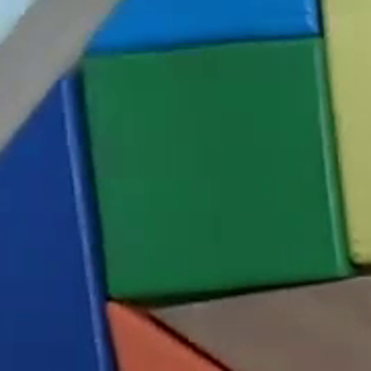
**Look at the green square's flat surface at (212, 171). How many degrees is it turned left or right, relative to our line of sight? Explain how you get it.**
Normal (right, down, forward): (-0.41, -0.13, -0.90)
Result: Left by 23°.

